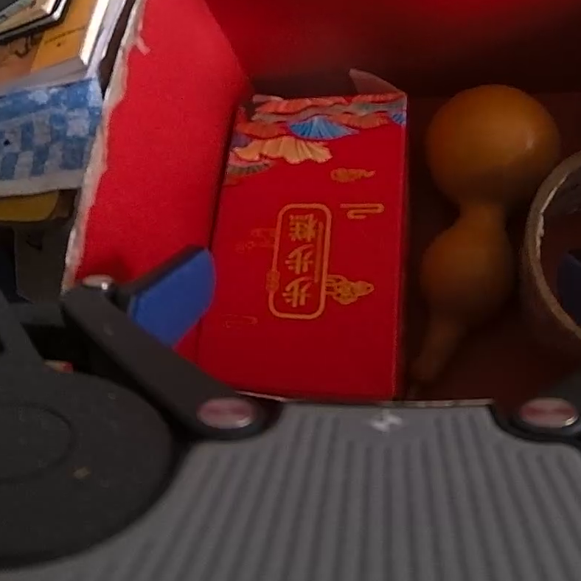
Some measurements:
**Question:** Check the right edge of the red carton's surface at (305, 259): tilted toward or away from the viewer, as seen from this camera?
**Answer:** toward

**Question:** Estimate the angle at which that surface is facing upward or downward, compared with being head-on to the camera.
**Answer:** up by 16°

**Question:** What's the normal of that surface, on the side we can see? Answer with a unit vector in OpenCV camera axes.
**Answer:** (-0.31, -0.21, -0.93)

